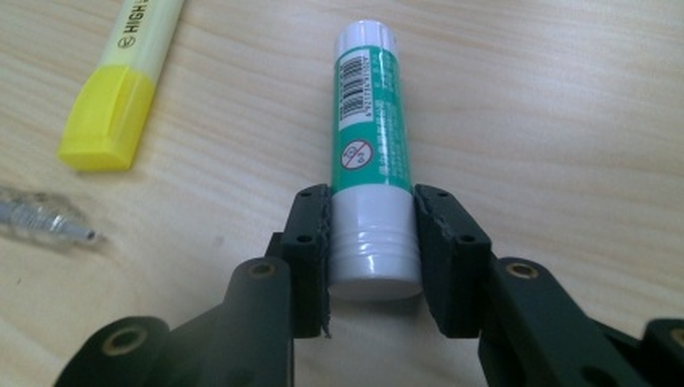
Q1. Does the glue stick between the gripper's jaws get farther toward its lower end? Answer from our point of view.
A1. No.

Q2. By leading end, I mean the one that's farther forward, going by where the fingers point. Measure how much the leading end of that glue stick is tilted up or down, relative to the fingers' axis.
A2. Up by 47°.

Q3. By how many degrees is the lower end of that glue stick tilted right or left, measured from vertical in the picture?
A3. Right by 2°.

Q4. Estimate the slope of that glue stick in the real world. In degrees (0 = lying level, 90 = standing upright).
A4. 3°.

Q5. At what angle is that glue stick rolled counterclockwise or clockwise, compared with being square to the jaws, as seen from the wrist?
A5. 0°.

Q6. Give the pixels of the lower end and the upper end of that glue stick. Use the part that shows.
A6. (377,300) and (366,21)

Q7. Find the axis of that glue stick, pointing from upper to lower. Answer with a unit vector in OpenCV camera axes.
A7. x=0.00, y=0.91, z=-0.42

